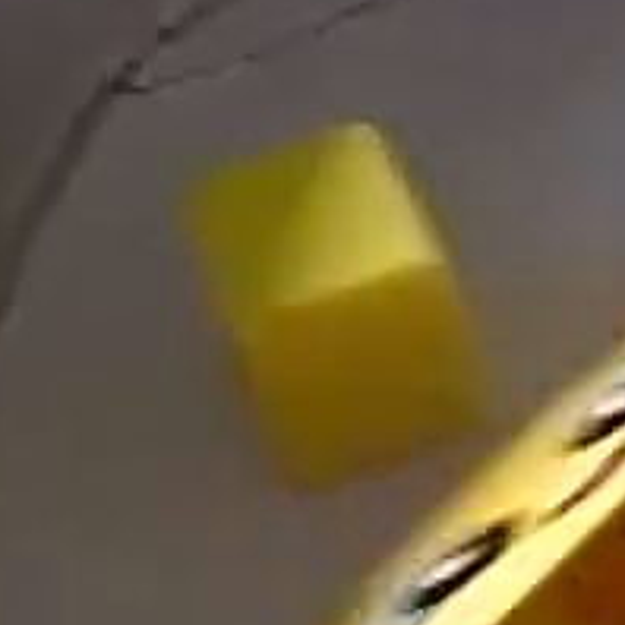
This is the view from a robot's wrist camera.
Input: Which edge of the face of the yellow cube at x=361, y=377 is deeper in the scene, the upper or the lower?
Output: Lower
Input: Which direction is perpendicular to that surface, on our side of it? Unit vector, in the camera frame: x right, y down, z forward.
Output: x=0.26, y=0.60, z=-0.75
